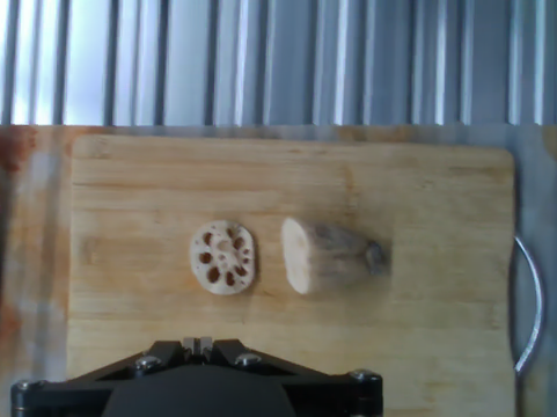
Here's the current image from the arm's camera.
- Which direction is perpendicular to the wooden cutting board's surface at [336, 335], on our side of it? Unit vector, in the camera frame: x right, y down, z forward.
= (0.14, -0.04, -0.99)
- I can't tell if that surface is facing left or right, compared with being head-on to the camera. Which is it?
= right
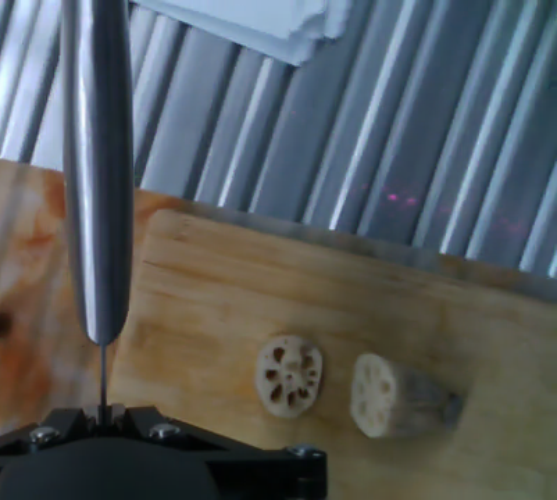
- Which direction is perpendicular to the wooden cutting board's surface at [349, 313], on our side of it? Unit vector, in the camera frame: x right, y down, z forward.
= (0.24, 0.09, -0.97)
